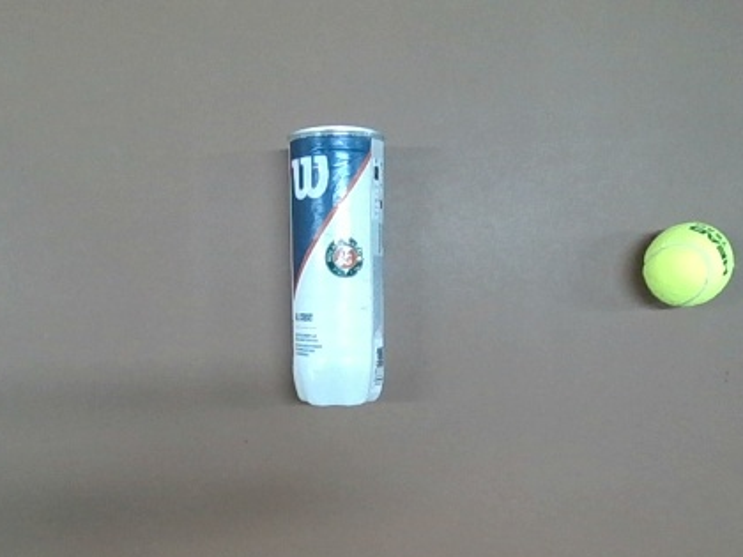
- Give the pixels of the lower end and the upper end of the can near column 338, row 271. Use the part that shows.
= column 336, row 405 and column 341, row 126
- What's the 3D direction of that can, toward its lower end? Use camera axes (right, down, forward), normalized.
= x=-0.02, y=1.00, z=-0.02
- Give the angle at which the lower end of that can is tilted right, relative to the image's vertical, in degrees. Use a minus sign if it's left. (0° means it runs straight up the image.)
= -1
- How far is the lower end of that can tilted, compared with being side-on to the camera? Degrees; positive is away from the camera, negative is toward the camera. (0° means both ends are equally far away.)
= -1
